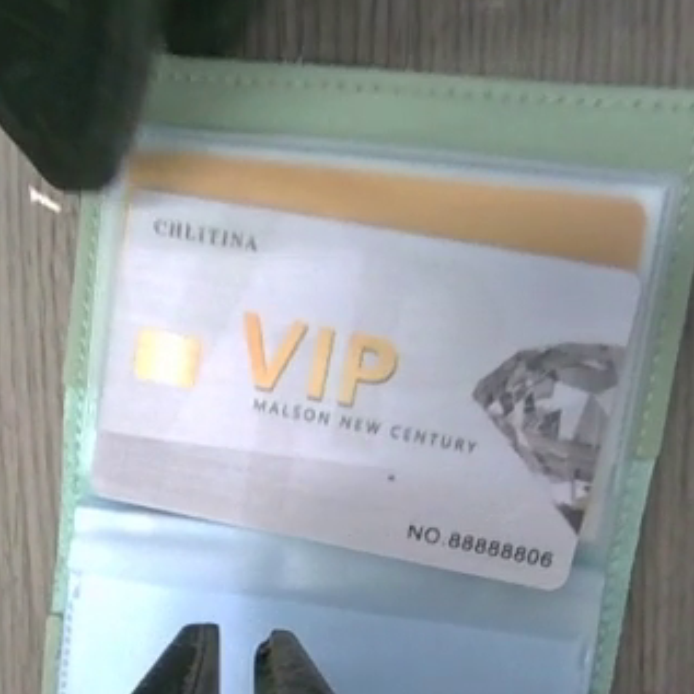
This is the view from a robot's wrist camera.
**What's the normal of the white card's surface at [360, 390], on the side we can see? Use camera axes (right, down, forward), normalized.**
x=-0.04, y=-0.03, z=-1.00

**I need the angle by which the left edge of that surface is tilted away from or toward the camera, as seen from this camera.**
1 degree away

